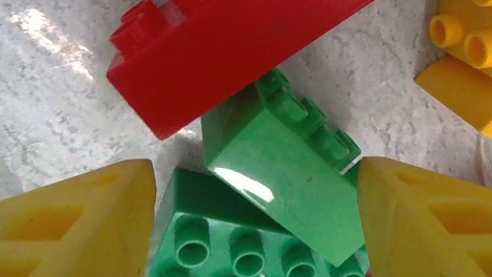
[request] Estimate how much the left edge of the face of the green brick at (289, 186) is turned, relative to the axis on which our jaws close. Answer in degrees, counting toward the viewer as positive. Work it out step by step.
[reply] Normal (right, down, forward): (0.12, 0.53, -0.84)
Line between the fingertips: (1.00, 0.00, -0.02)
Result: 8
